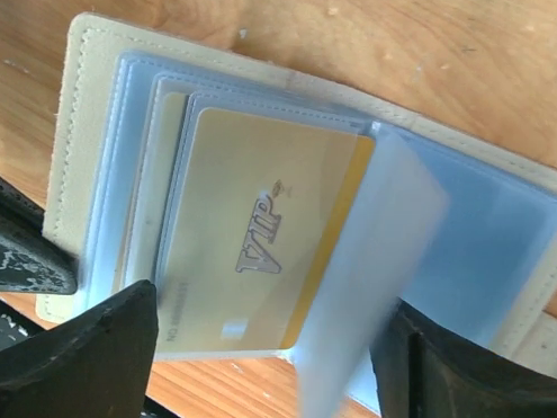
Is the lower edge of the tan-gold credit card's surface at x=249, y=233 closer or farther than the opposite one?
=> farther
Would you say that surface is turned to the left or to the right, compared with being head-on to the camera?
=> right
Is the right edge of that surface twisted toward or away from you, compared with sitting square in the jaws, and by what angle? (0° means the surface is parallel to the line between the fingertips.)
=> away by 19°
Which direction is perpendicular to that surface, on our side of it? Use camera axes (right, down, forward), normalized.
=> [0.31, 0.40, -0.86]
